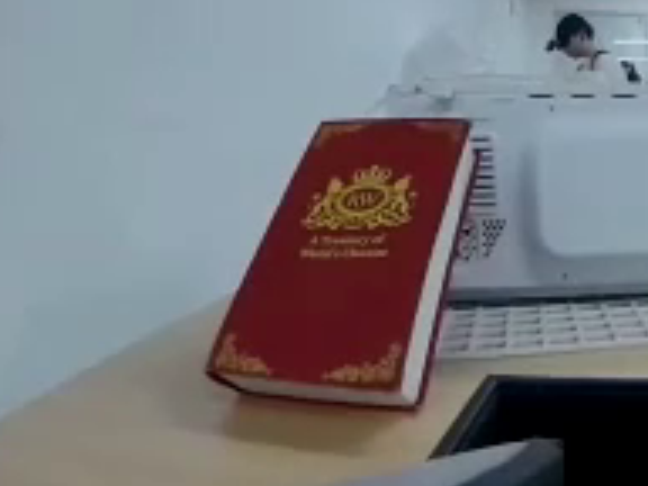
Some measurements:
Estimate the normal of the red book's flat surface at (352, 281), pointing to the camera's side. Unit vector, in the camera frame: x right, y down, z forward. (-0.45, -0.58, -0.68)
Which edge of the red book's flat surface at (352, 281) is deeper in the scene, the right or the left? left
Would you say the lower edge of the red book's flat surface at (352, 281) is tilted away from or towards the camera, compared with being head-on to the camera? towards
